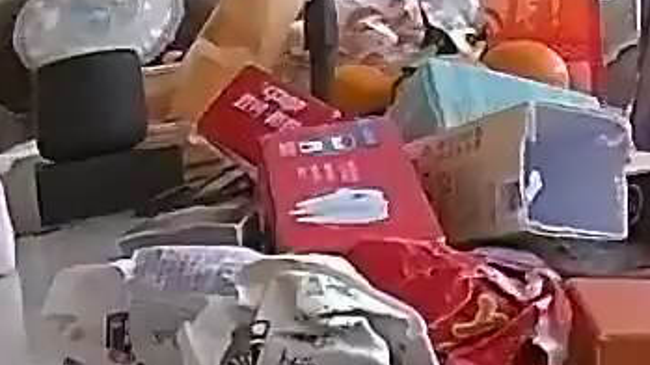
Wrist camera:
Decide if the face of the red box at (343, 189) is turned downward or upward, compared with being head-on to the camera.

Up

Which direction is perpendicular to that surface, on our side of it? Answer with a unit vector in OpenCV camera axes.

[-0.05, -0.90, -0.43]

